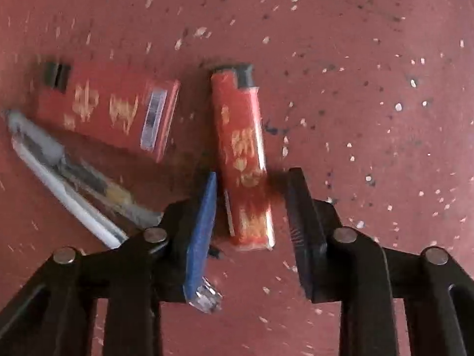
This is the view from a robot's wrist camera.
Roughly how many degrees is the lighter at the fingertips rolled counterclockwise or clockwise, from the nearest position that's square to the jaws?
9° CCW

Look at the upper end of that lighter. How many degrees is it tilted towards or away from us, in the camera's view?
5° towards

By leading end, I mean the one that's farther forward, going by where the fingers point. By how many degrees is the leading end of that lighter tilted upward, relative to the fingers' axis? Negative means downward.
69

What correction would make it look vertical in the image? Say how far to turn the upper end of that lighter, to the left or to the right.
Turn it 8° right

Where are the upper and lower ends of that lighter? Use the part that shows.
column 228, row 66 and column 253, row 252

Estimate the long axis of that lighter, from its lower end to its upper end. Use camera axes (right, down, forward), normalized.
[-0.14, -0.98, -0.14]

